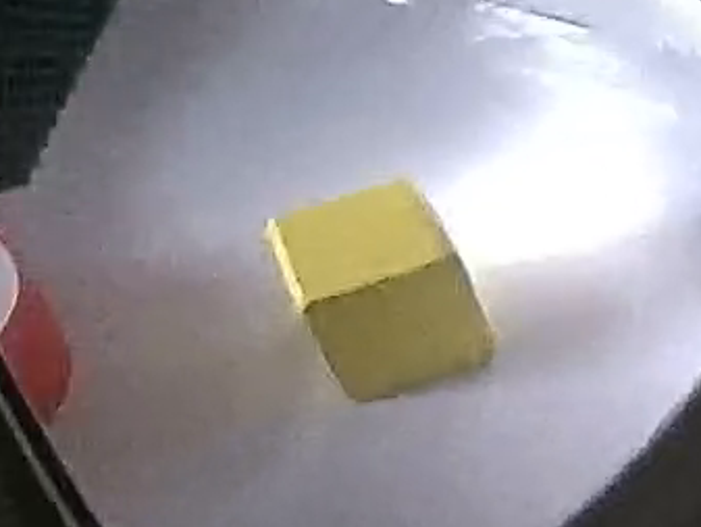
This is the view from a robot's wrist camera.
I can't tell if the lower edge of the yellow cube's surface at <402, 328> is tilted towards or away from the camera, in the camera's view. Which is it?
Away from the camera.
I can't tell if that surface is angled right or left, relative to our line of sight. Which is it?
Right.
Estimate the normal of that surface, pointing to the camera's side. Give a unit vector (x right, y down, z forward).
[0.20, 0.64, -0.74]
